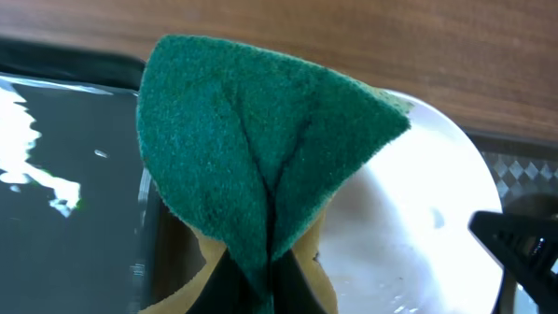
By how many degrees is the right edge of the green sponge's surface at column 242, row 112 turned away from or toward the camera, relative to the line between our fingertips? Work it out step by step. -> Normal (right, down, forward): x=-0.01, y=0.01, z=-1.00
Line between the fingertips: x=1.00, y=0.01, z=0.07
Result: toward the camera by 4°
